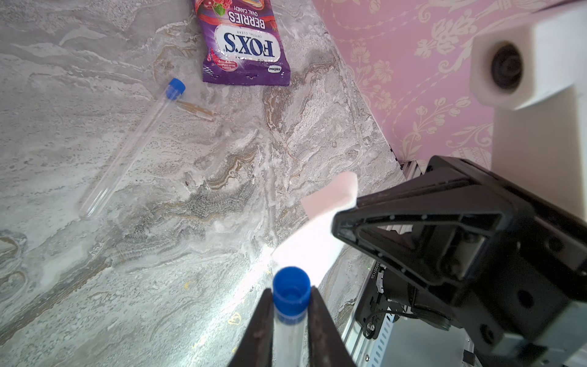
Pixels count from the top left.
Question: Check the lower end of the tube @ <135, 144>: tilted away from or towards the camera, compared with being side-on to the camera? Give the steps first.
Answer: Ends: lower <84, 219>; upper <179, 79>
Axis, upper to lower (right, down, forward): x=-0.33, y=0.88, z=-0.33
Result: Towards.

